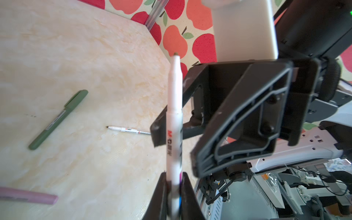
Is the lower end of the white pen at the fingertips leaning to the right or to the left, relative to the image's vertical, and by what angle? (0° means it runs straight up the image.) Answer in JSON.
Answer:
{"direction": "left", "degrees": 1}
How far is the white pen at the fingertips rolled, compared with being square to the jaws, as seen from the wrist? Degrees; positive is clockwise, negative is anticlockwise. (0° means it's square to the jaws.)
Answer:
1
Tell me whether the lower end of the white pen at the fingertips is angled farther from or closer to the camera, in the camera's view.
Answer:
Farther.
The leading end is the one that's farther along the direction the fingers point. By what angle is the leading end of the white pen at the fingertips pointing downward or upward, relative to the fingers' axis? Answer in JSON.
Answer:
{"direction": "up", "degrees": 73}
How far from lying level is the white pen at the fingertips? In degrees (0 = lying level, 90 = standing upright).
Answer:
36 deg.
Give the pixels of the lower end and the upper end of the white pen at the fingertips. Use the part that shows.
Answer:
(173,219) and (175,53)
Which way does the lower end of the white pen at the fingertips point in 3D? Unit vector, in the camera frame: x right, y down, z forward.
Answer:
(-0.01, 0.98, 0.18)
